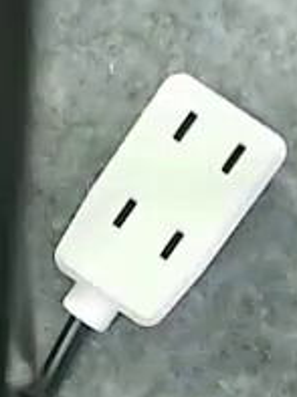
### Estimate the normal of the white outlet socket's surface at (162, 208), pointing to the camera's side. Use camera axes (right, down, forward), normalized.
[0.08, -0.10, -0.99]

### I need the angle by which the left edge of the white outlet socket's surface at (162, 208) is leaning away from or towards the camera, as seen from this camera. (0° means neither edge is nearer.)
5° towards

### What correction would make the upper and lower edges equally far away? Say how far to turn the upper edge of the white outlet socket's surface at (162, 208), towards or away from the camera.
turn it 5° towards the camera

